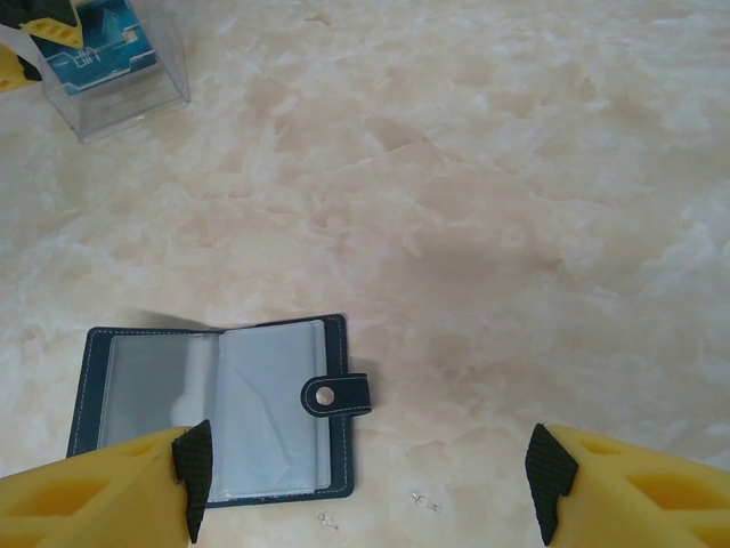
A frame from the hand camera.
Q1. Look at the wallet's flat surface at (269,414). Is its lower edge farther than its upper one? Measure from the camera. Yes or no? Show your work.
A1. Normal (right, down, forward): [-0.18, -0.43, -0.89]
Result: no

